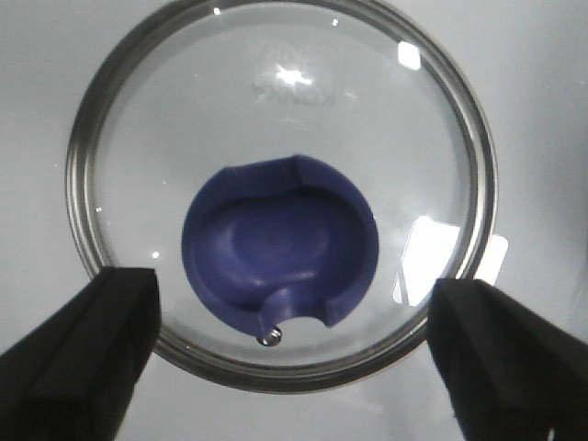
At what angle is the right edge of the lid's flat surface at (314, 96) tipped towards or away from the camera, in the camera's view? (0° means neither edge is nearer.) Away by 2°.
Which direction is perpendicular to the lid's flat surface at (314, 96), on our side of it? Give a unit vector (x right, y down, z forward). (-0.01, 0.29, -0.96)
